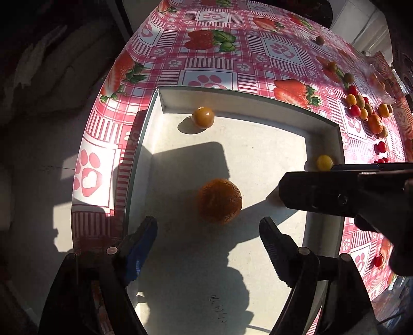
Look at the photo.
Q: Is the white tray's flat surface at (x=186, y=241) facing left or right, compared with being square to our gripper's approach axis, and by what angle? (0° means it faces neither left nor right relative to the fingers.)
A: 0°
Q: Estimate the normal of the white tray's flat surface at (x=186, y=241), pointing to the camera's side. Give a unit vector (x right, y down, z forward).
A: x=0.00, y=-0.22, z=-0.97
